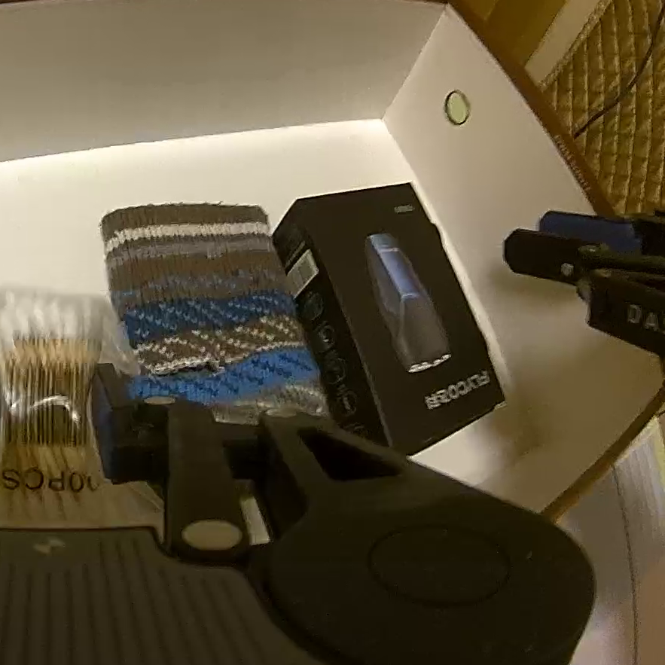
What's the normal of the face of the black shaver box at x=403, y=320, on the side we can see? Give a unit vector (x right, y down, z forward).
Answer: [0.44, -0.38, -0.82]
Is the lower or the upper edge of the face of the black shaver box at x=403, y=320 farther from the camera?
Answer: Upper.
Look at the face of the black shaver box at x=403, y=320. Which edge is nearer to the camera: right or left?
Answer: Left.
